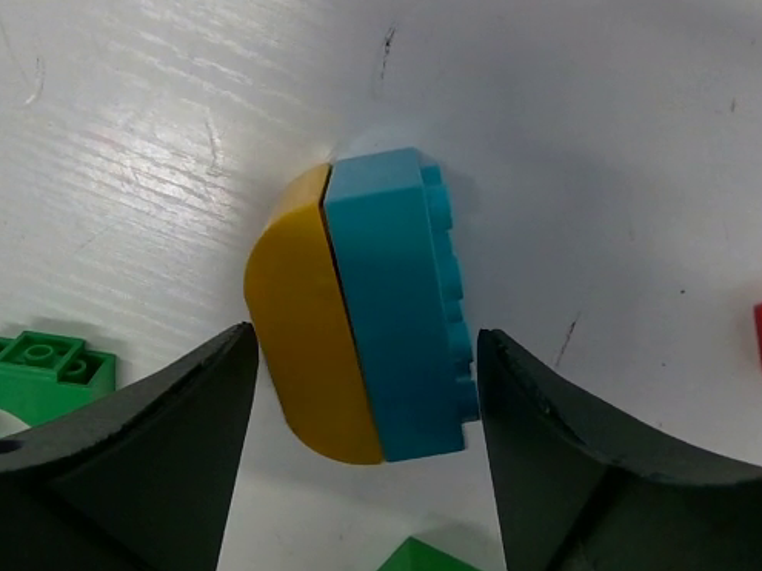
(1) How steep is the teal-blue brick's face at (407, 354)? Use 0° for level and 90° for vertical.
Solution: 1 deg
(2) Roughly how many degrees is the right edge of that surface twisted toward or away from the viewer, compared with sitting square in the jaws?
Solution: away by 2 deg
